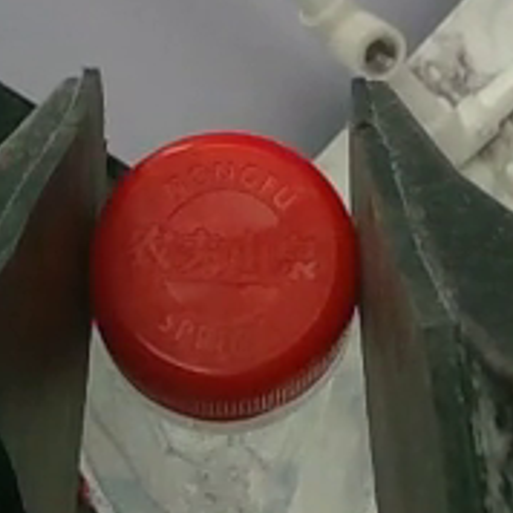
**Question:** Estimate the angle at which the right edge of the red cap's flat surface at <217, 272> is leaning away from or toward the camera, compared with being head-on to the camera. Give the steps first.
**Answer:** Normal (right, down, forward): (-0.01, -0.36, -0.93)
Result: 3° toward

